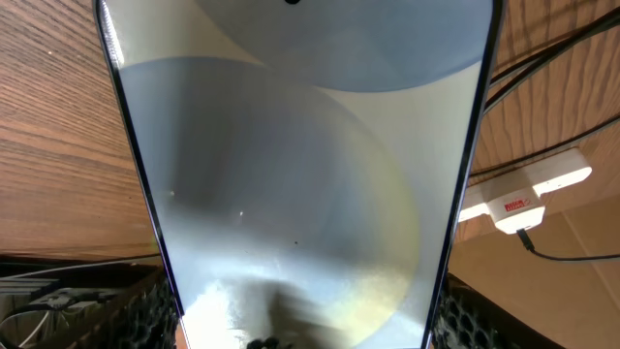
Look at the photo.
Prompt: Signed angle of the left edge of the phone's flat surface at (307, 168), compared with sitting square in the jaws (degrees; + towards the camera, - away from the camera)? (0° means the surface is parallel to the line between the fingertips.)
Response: -2

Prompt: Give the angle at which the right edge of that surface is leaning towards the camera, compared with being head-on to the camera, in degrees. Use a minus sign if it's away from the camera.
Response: 3

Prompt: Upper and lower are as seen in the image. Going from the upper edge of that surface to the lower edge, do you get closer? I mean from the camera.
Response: Nope.

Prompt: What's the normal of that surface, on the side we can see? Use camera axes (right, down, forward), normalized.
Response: (-0.04, 0.39, -0.92)

